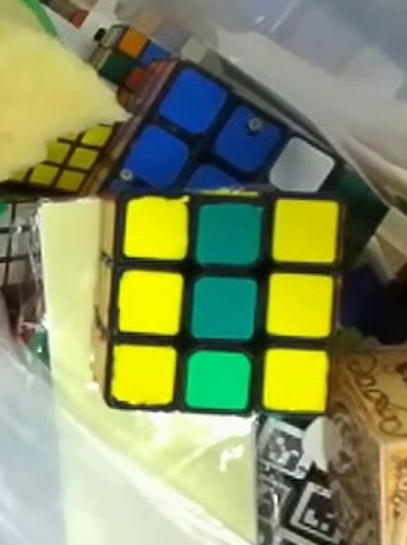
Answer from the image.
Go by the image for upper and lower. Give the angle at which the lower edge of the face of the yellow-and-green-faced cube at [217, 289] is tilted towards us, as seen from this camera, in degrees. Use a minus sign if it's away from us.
-8
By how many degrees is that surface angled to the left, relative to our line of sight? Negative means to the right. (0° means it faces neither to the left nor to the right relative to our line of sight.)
-8
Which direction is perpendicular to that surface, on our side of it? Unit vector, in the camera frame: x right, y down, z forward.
[0.12, 0.12, -0.99]
